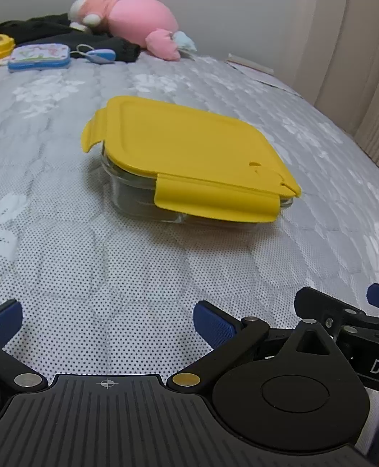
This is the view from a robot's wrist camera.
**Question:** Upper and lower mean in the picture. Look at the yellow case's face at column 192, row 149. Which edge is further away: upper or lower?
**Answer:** The upper edge.

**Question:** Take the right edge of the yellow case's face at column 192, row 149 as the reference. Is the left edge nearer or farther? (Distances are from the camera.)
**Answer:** Nearer.

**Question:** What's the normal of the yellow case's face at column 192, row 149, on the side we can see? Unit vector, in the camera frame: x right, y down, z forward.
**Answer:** x=0.35, y=-0.62, z=-0.70

